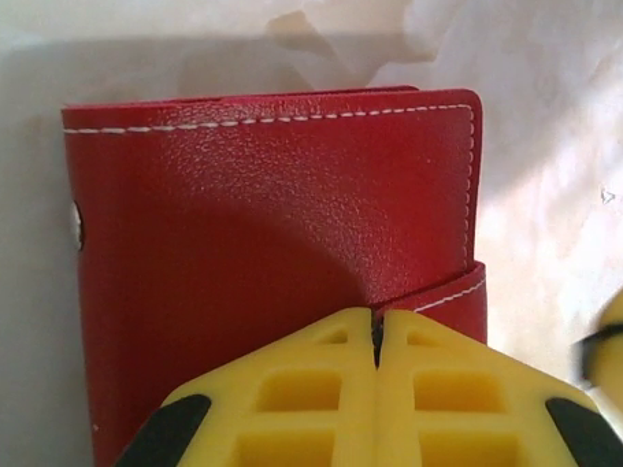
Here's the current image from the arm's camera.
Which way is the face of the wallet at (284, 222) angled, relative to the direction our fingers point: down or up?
up

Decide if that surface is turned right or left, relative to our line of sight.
right

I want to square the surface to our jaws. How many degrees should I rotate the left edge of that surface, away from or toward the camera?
turn it away from the camera by 38°

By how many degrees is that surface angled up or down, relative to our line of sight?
down by 15°

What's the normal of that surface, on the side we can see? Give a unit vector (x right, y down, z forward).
[0.52, 0.24, -0.82]

